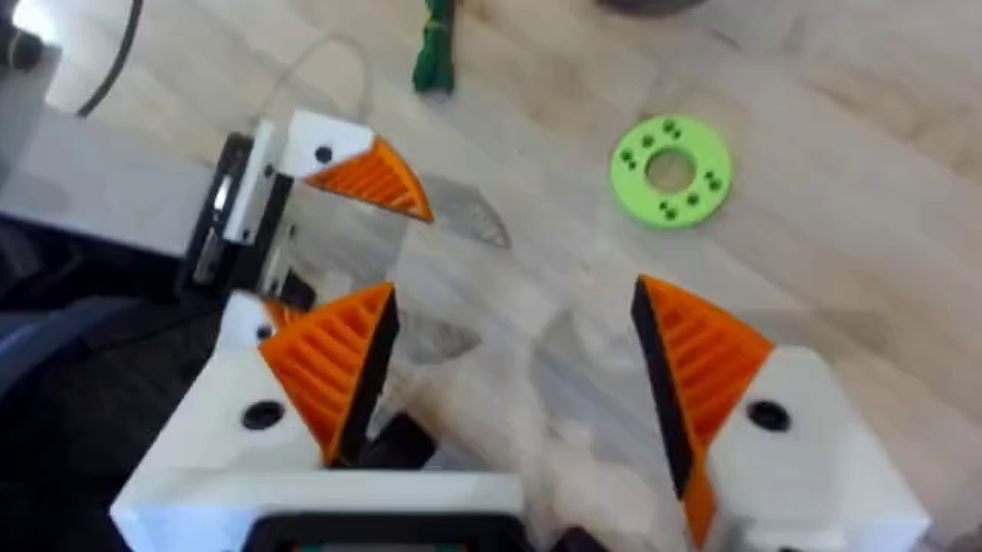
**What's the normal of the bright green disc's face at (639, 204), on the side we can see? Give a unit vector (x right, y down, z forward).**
[-0.27, -0.05, -0.96]

